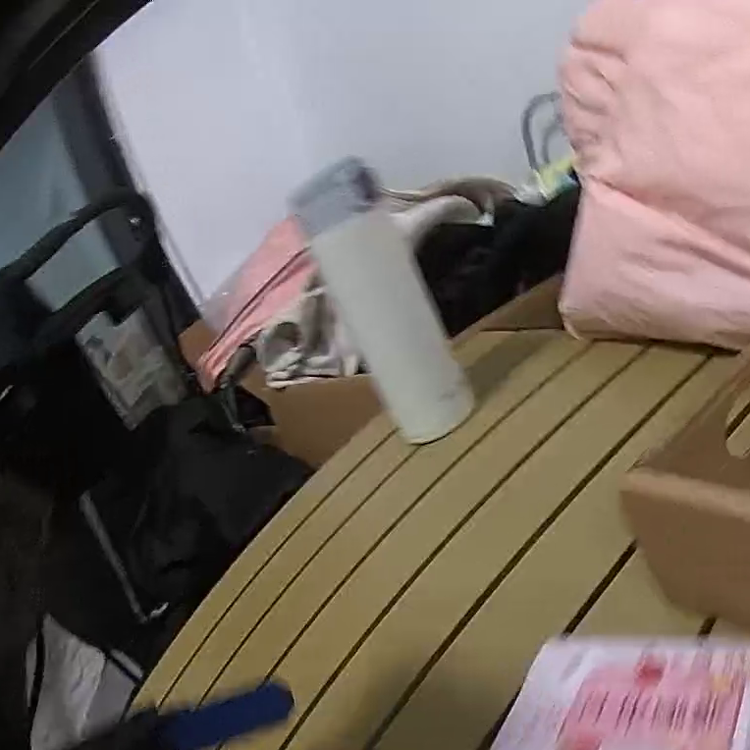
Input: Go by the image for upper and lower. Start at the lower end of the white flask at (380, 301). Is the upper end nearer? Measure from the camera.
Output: Yes
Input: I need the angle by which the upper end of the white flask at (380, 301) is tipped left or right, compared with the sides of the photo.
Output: 26 degrees left
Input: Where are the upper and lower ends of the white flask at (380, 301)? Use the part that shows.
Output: (321, 171) and (446, 433)
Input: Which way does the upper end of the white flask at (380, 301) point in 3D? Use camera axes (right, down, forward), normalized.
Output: x=-0.48, y=-0.82, z=-0.30
